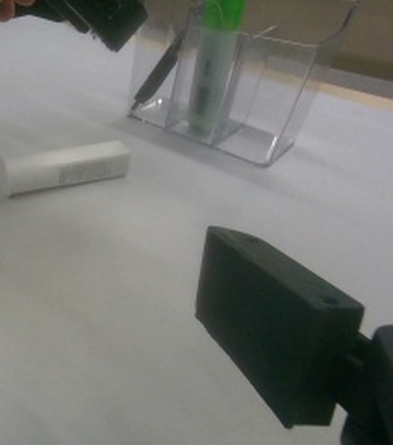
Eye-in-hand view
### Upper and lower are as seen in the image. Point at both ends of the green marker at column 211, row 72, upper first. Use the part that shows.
column 228, row 0 and column 197, row 136

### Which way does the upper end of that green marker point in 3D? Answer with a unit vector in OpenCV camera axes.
[0.20, -0.77, -0.61]

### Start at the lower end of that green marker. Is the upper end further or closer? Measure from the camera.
Closer.

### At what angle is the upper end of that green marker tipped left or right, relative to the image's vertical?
Right by 13°.

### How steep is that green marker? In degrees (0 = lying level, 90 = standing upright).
88°.

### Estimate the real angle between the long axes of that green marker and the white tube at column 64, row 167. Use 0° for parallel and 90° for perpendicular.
86°.

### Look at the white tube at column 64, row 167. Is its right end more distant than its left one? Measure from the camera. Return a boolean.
True

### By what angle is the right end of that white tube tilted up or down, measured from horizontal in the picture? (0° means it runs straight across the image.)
Up by 10°.

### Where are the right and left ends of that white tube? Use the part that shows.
column 129, row 156 and column 1, row 178

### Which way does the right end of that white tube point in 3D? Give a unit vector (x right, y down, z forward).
[0.76, -0.19, 0.62]

